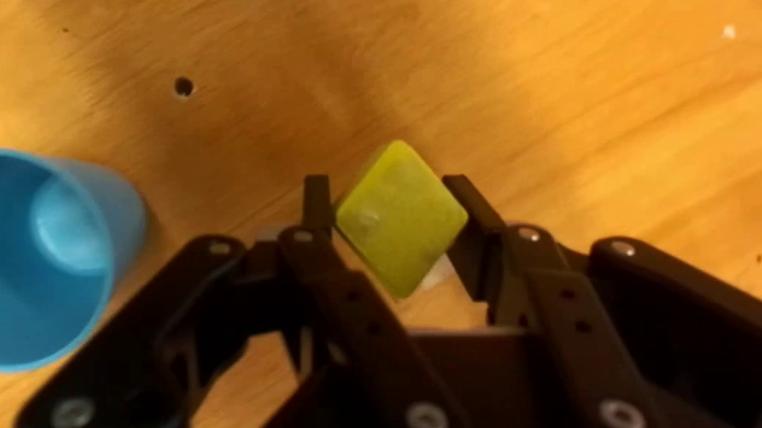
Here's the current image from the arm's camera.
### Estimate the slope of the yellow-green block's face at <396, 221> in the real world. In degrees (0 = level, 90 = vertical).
5 degrees

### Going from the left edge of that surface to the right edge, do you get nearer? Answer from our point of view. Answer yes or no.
no

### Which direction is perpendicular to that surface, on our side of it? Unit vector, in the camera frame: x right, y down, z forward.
x=0.12, y=0.04, z=-0.99

